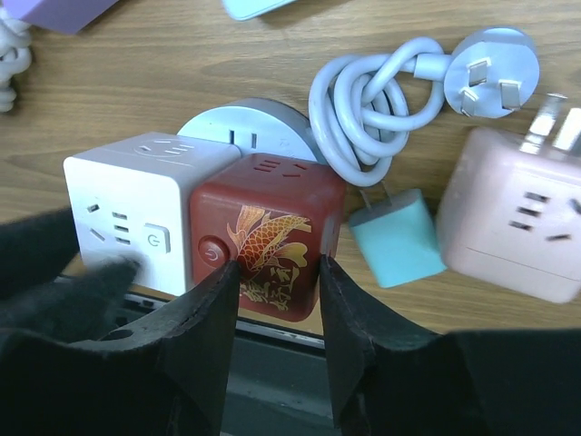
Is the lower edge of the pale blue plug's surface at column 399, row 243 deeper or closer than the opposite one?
Deeper

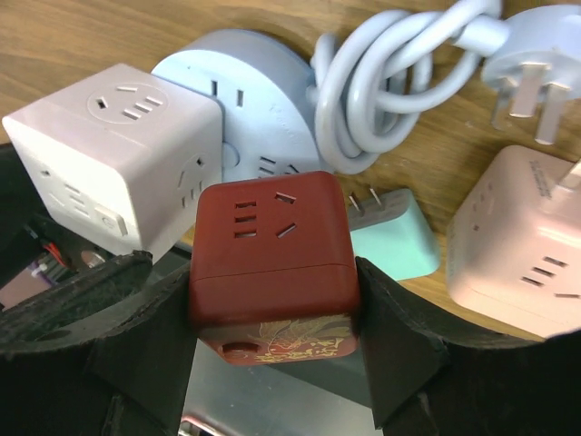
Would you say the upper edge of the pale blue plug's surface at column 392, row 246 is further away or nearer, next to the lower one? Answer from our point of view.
Nearer

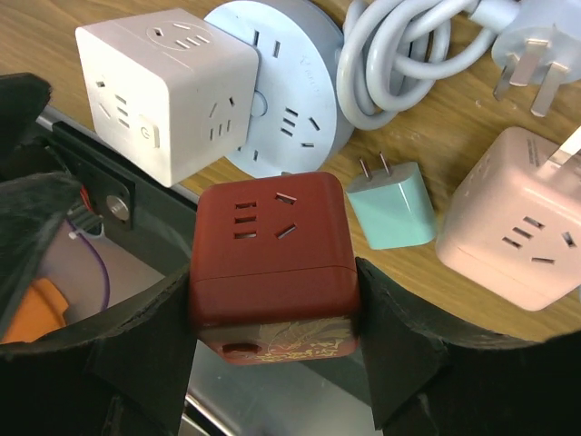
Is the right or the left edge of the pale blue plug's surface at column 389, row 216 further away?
The left edge

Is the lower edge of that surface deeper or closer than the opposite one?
Deeper

